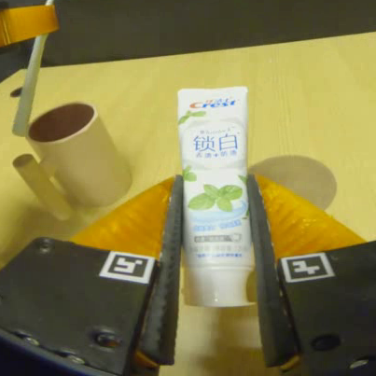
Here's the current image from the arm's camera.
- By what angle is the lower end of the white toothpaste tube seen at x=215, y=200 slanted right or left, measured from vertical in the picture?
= 3° right
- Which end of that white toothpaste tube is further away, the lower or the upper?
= the upper end
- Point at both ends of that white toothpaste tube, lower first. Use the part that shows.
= x=223, y=306 and x=210, y=87
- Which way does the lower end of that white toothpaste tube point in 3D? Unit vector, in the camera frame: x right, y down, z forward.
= [0.00, 0.98, -0.19]
